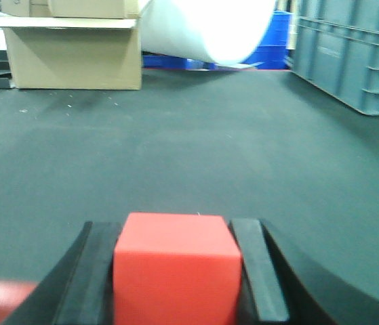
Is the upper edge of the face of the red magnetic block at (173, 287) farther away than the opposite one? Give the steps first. Normal (right, down, forward): [0.03, 0.21, -0.98]
Result: no
